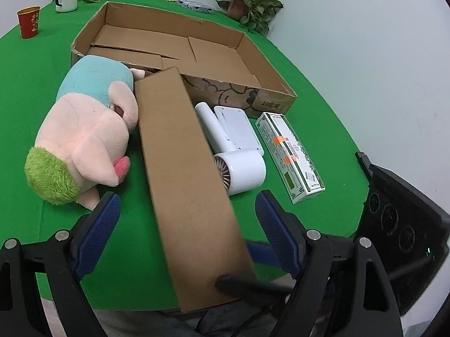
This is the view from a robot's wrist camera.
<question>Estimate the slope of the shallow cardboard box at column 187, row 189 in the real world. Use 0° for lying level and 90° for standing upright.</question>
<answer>1°.</answer>
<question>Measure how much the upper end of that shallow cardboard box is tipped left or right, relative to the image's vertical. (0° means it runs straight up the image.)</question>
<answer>15° left.</answer>
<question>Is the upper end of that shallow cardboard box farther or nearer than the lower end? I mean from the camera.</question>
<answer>Farther.</answer>
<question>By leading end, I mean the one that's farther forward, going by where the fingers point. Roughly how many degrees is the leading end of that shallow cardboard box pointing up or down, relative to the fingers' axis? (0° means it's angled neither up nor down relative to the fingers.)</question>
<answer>38° up.</answer>
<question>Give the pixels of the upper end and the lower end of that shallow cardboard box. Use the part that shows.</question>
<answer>column 157, row 70 and column 218, row 304</answer>
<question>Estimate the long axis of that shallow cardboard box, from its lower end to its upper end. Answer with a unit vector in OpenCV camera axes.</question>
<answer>(-0.32, -0.86, 0.40)</answer>
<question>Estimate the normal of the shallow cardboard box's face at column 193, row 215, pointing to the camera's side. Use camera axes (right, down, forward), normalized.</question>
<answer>(-0.02, -0.42, -0.91)</answer>
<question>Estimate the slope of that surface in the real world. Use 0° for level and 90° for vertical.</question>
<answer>28°.</answer>
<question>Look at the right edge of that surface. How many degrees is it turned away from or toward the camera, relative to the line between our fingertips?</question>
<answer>11° toward the camera.</answer>
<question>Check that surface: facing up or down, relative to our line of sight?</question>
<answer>Up.</answer>
